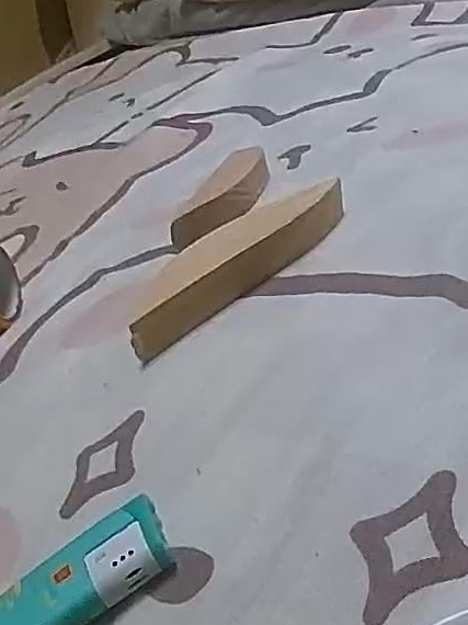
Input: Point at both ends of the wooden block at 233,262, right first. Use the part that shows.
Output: 345,193 and 127,340
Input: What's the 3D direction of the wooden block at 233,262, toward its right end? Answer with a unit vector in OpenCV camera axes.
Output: x=0.77, y=-0.53, z=0.36
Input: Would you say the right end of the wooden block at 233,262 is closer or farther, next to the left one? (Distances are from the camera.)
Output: farther
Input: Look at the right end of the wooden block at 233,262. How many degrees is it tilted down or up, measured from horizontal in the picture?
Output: up by 34 degrees
